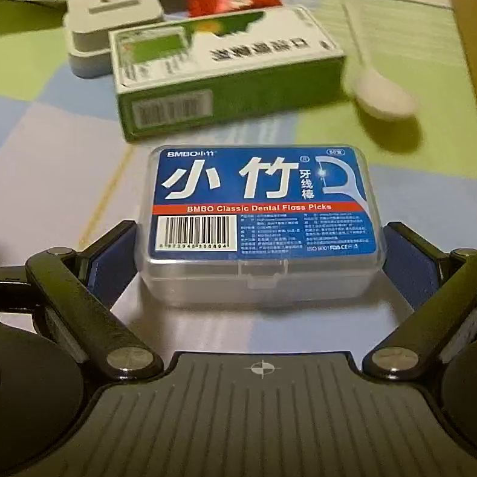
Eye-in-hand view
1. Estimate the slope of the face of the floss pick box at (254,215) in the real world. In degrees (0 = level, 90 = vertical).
1°
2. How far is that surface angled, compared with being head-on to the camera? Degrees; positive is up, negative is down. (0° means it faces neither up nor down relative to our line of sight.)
33
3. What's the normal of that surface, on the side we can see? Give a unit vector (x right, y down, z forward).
x=-0.01, y=-0.49, z=-0.87
